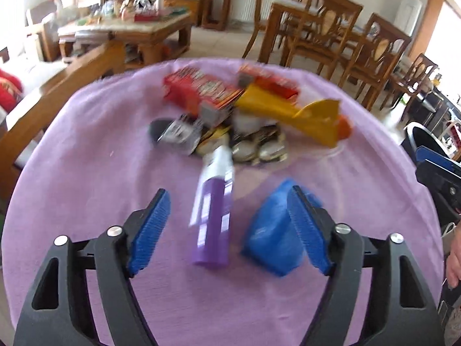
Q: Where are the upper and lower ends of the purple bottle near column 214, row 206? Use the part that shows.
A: column 219, row 144 and column 210, row 267
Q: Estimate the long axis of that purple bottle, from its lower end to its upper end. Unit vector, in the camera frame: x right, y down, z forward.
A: (0.03, -0.83, 0.56)
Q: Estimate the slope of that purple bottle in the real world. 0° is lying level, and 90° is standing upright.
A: 0°
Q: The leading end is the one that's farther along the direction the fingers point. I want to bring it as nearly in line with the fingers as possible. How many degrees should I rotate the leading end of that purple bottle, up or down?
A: turn it down by 31°
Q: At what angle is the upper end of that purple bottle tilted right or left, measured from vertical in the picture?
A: right by 4°
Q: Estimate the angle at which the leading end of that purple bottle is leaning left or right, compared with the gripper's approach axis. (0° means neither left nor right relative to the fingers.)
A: right by 2°
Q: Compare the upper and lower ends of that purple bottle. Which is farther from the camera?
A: upper
